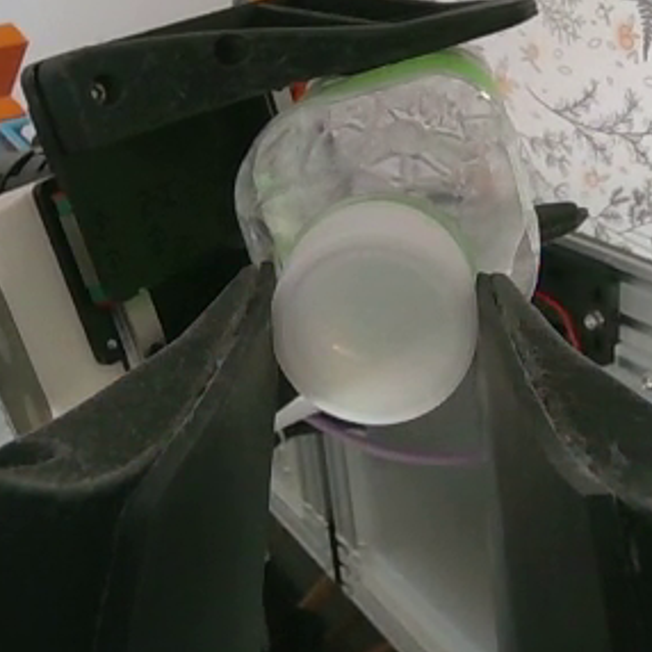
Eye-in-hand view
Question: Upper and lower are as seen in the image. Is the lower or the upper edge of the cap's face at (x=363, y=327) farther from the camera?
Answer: lower

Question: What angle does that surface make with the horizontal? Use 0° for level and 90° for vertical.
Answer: 57 degrees

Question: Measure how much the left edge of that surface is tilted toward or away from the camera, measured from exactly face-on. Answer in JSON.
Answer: {"direction": "away", "degrees": 2}

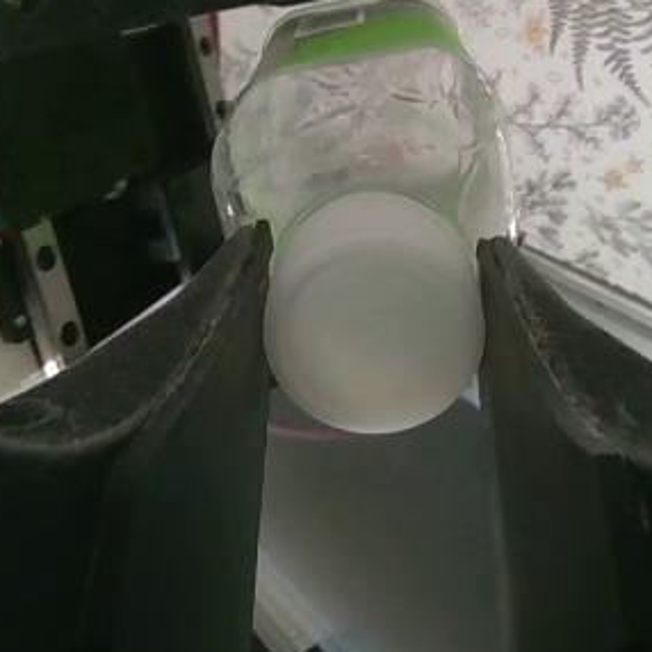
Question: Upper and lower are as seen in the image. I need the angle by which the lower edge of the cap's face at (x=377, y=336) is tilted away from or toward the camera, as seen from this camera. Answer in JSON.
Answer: {"direction": "away", "degrees": 24}

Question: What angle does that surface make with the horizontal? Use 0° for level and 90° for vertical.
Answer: 52 degrees

